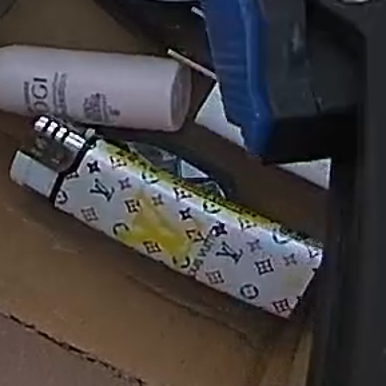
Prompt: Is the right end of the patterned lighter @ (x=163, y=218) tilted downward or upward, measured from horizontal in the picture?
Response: Downward.

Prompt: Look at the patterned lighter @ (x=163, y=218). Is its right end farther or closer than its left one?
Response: Closer.

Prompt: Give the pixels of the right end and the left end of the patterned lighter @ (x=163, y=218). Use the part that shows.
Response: (x=309, y=284) and (x=21, y=140)

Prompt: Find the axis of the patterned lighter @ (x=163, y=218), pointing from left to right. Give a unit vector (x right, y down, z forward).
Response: x=0.87, y=0.48, z=-0.15

